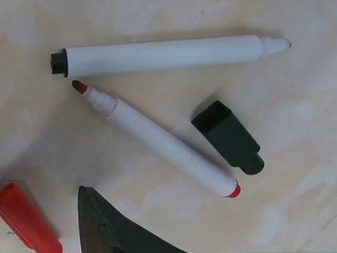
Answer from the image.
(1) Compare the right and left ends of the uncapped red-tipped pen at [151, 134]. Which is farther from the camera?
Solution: Right
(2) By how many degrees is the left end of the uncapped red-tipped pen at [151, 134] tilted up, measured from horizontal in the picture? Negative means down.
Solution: 34
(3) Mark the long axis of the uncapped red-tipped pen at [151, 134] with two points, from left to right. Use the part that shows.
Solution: [73, 81] and [238, 193]
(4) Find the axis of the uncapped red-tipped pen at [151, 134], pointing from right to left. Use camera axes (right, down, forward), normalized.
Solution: [-0.68, -0.50, -0.54]
